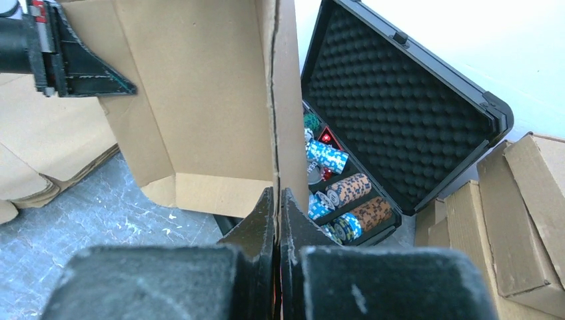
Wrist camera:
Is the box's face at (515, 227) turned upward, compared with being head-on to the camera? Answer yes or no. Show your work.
Normal (right, down, forward): x=-0.94, y=-0.34, z=0.00
Result: Yes.

